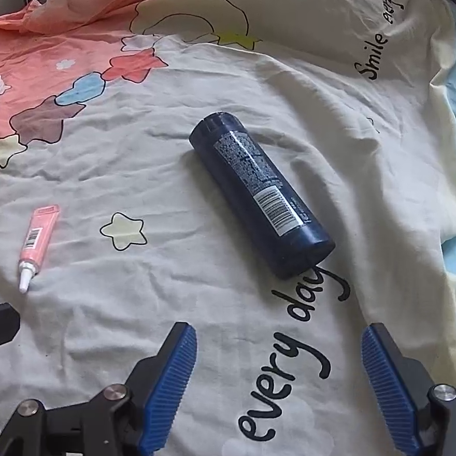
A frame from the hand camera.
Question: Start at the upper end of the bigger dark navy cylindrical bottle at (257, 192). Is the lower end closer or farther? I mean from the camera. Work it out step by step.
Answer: Ends: lower (309, 269); upper (205, 117)
Axis, upper to lower (right, down, forward): [0.44, 0.74, -0.51]
Result: closer

